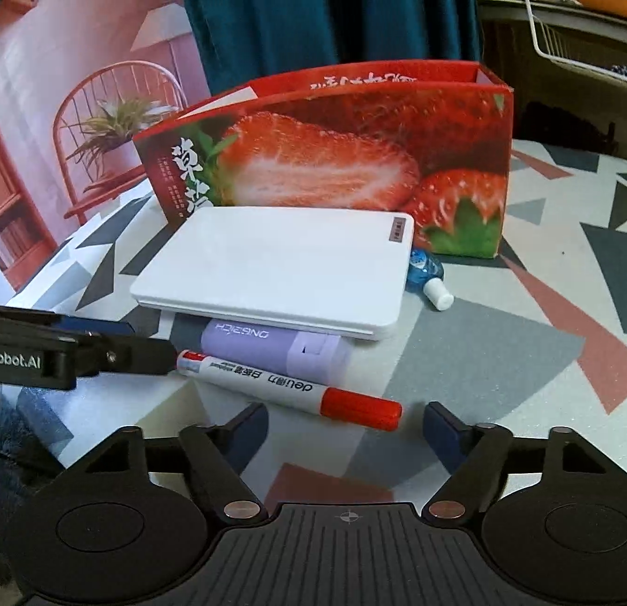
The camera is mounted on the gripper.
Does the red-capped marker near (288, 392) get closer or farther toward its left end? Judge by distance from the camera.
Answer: farther
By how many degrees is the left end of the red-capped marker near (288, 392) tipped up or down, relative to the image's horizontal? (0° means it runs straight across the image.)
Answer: 15° up
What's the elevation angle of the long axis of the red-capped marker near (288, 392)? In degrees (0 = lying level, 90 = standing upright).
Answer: 1°
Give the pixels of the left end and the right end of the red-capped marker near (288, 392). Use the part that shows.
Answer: (177, 359) and (401, 419)
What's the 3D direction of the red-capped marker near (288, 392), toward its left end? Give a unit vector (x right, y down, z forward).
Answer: [-0.90, -0.13, 0.41]
